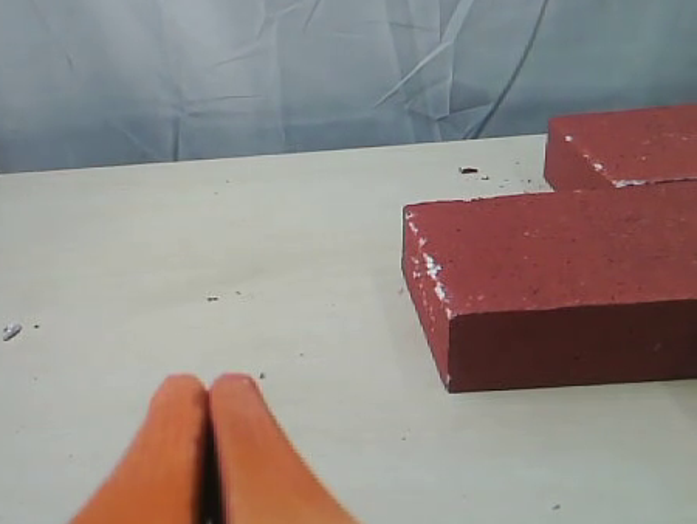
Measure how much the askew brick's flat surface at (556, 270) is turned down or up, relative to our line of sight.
58 deg up.

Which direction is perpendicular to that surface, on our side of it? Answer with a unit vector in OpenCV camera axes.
[-0.02, -0.85, -0.53]

